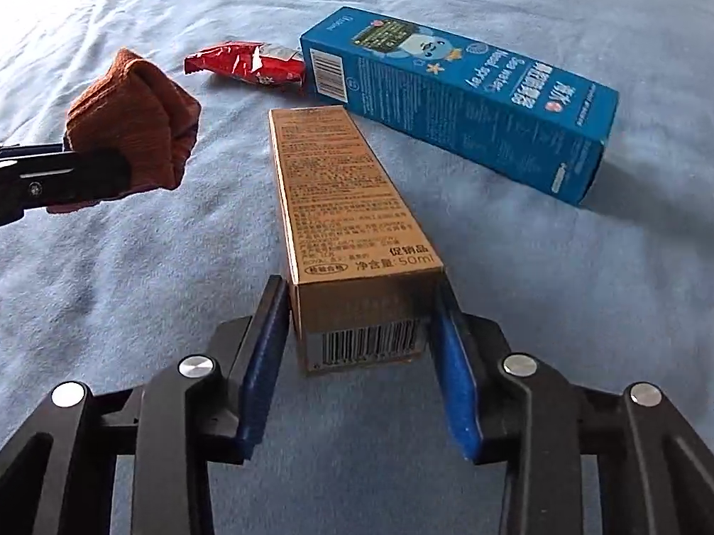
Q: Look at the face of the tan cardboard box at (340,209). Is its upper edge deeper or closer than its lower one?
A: Deeper.
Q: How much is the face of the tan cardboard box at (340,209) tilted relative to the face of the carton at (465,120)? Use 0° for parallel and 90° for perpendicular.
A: 77°.
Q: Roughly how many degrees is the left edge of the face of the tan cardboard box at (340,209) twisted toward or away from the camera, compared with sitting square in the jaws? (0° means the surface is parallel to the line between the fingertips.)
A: Away from the camera by 1°.
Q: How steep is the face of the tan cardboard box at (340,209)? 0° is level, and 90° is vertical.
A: 14°.
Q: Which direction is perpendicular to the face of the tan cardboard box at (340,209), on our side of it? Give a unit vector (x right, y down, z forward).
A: x=0.00, y=-0.75, z=-0.66
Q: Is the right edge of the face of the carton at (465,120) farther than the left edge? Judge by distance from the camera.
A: No.
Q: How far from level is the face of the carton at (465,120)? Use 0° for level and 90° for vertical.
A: 90°.
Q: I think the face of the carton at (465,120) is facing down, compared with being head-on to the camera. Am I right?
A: Yes.
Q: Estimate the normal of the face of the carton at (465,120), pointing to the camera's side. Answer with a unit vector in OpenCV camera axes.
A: x=-0.59, y=0.68, z=-0.43
